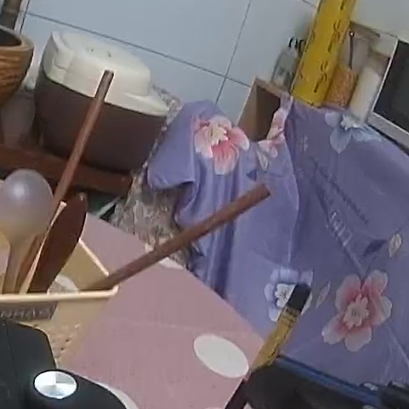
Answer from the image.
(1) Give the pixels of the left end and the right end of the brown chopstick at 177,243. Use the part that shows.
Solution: 84,293 and 267,187
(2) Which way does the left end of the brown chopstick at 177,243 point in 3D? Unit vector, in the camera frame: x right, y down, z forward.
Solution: (-0.85, 0.50, 0.14)
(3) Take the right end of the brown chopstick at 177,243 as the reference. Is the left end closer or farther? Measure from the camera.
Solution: farther
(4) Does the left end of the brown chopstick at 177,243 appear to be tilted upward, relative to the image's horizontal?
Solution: no
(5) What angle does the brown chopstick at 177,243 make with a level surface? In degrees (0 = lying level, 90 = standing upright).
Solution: 56°
